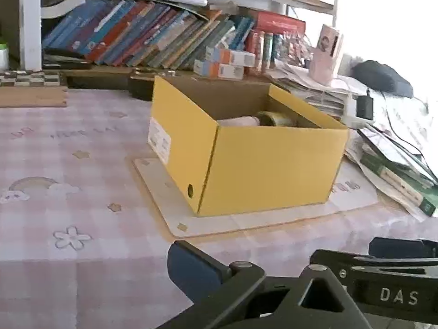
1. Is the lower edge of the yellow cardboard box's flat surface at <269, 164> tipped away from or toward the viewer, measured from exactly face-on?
Away.
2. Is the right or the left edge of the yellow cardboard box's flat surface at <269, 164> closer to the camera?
Left.
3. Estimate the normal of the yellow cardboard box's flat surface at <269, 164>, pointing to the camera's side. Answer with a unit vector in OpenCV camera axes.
(0.45, 0.48, -0.75)
